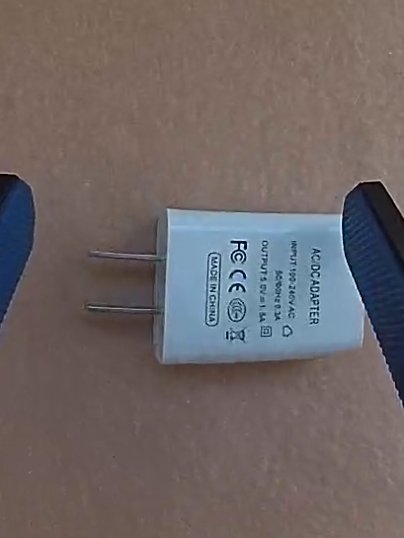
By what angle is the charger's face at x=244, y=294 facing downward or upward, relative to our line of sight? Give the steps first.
Normal (right, down, forward): (0.19, 0.07, -0.98)
Result: down by 7°
